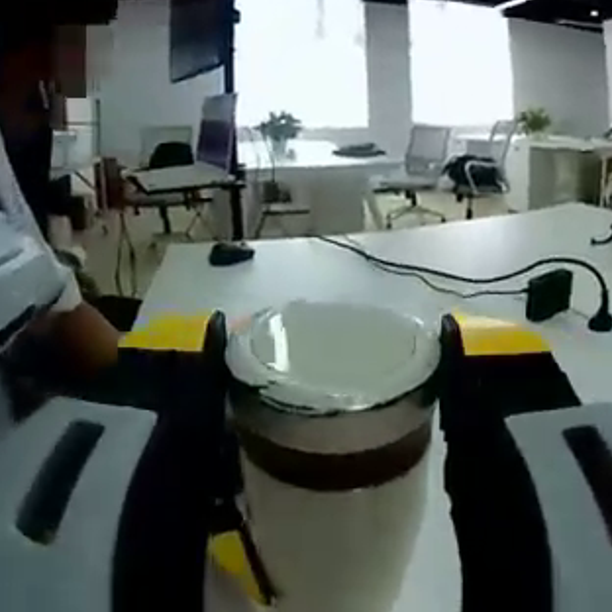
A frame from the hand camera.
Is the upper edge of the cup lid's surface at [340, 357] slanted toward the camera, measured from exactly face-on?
No.

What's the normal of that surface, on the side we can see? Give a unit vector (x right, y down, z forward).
(-0.03, -0.83, -0.56)

